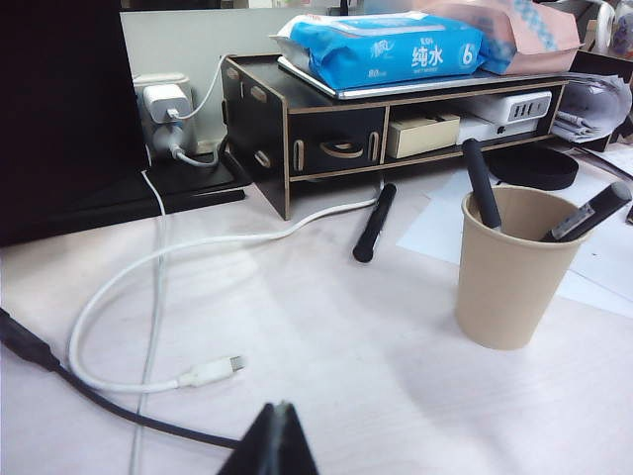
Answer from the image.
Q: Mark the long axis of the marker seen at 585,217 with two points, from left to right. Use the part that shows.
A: 546,246 and 628,187
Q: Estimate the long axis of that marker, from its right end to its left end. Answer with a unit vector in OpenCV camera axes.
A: (-0.18, 0.46, 0.87)
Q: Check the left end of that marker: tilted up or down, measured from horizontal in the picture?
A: Down
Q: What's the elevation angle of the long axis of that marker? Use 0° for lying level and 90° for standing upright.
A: 60°
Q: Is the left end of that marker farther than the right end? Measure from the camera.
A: Yes
